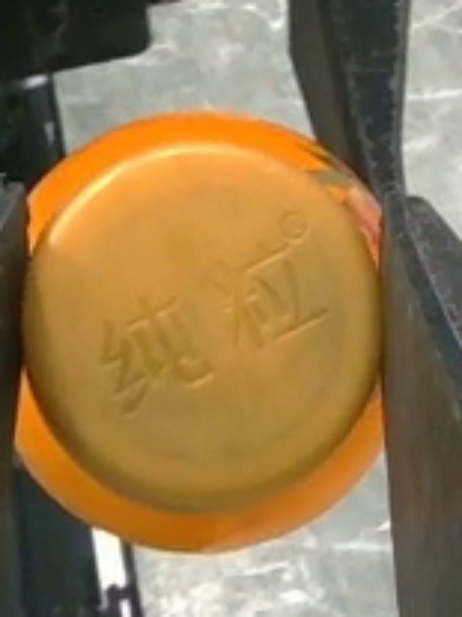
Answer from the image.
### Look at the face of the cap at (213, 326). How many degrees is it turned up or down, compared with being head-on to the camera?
3 deg down

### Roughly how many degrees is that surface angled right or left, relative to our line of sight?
1 deg right

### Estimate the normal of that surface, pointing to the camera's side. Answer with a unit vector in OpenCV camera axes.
x=0.03, y=0.05, z=-1.00

